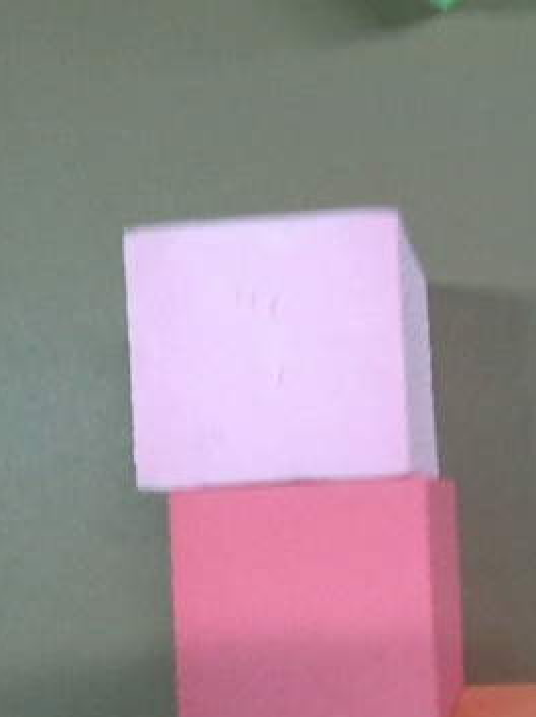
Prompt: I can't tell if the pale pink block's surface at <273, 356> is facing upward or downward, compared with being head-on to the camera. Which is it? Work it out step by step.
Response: Normal (right, down, forward): [-0.31, -0.17, -0.94]
Result: Upward.

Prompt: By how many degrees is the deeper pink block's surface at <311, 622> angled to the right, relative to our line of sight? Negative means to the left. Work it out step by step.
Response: Normal (right, down, forward): [-0.30, -0.15, -0.94]
Result: -15

